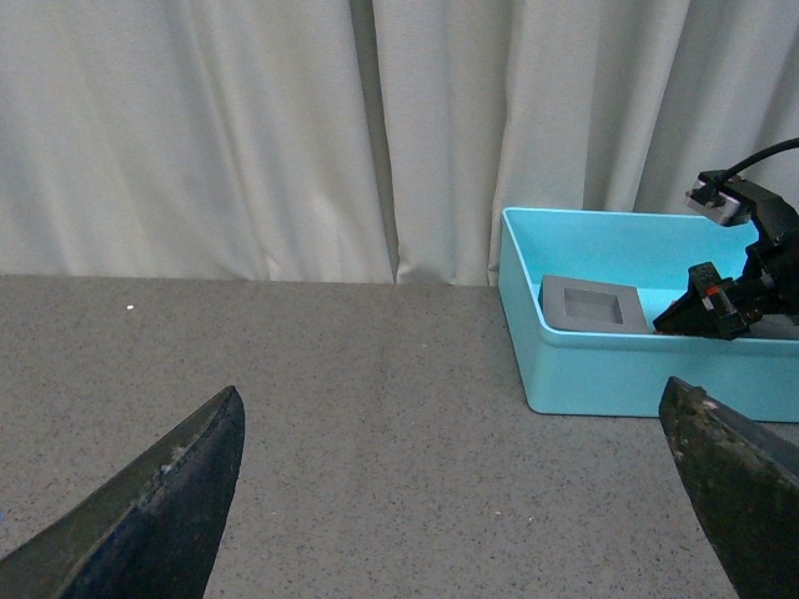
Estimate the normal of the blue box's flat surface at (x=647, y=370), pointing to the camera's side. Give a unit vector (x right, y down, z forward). (-0.03, 0.64, -0.77)
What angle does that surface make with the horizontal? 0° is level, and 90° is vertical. 84 deg.
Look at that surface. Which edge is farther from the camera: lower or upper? Lower.
